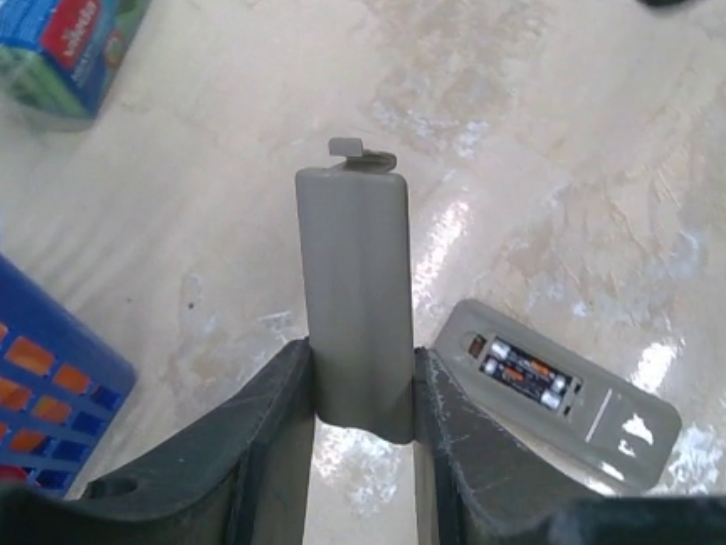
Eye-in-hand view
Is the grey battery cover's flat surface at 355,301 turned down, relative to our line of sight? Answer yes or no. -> yes
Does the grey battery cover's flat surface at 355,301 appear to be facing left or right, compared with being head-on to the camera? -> left
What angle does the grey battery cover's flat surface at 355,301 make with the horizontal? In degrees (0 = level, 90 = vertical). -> 44 deg
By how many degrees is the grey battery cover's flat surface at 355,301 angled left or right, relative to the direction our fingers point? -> 28 deg left
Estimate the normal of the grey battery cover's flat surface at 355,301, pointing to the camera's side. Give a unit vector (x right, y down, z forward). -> (-0.45, 0.31, -0.84)
